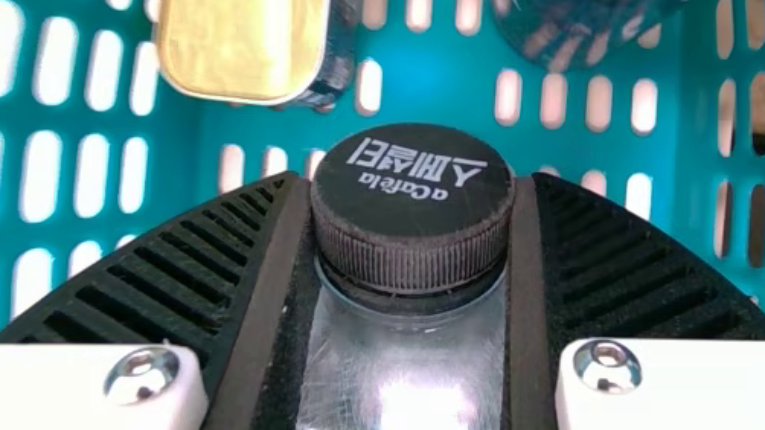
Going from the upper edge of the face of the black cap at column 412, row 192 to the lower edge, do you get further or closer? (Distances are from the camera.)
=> Closer
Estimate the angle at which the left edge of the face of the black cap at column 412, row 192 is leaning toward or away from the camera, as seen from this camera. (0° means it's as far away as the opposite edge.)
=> Away by 2°
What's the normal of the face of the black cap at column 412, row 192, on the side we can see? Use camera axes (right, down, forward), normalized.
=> x=-0.05, y=-0.76, z=-0.65
